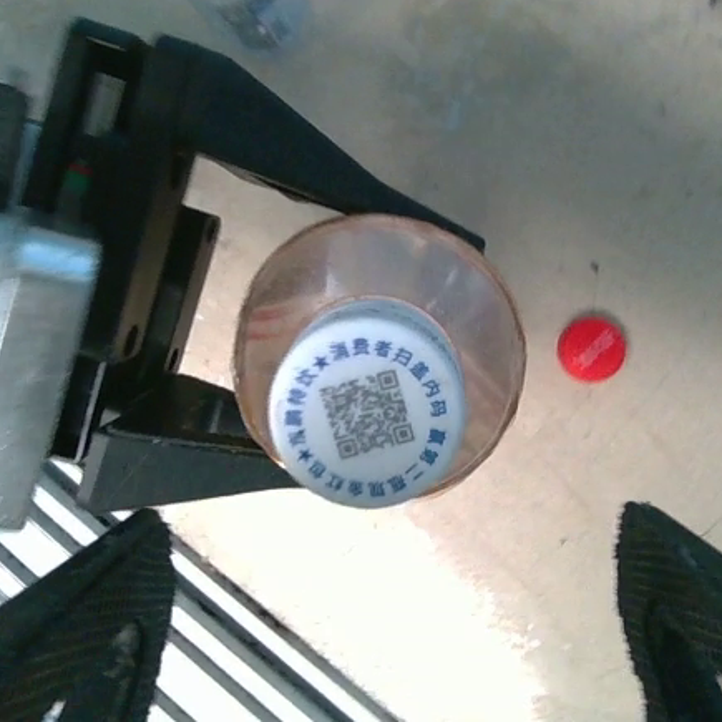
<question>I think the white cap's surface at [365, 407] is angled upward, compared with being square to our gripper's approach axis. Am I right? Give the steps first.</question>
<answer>Normal (right, down, forward): [-0.06, 0.15, -0.99]
Fingers: [0.05, -0.52, 0.85]
Result: yep</answer>
